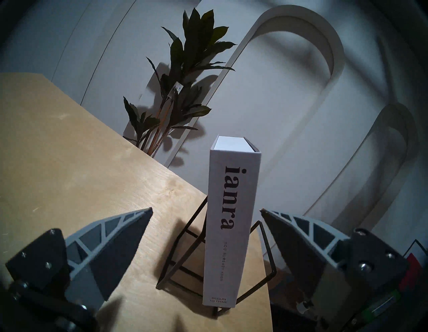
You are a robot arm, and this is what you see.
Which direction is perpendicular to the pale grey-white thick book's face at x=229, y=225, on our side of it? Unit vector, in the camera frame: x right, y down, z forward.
x=-0.05, y=0.28, z=-0.96

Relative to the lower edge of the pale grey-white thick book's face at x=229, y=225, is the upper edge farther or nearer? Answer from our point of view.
nearer

